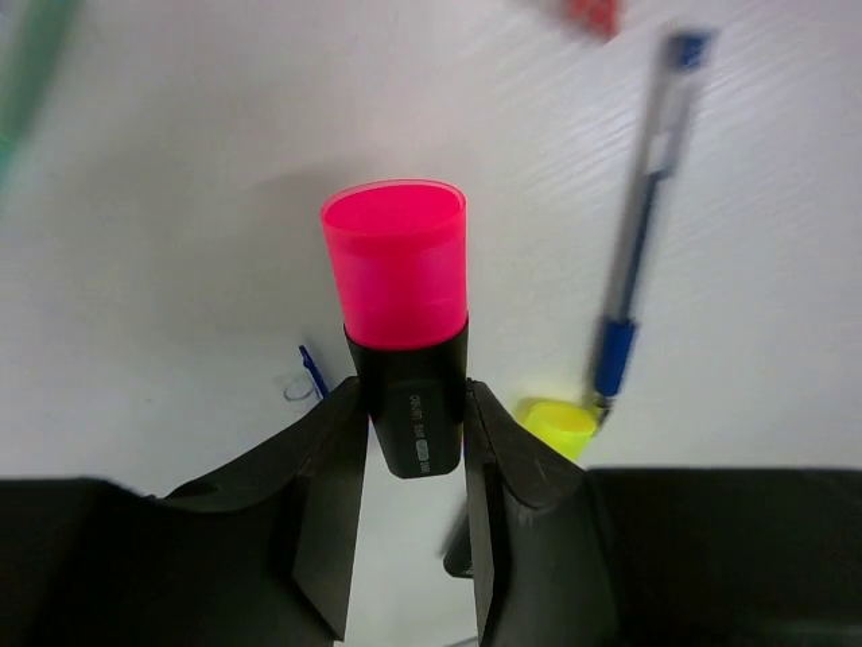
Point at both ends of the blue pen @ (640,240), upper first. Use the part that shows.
(690,31) and (596,421)
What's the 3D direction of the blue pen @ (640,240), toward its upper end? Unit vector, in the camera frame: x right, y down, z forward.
(0.02, -0.85, -0.52)
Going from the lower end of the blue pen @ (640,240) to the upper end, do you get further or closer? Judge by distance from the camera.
Closer
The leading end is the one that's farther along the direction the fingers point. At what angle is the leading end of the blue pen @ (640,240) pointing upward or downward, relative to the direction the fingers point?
72° up
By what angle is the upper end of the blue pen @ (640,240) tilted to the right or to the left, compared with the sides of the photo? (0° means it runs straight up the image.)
14° right
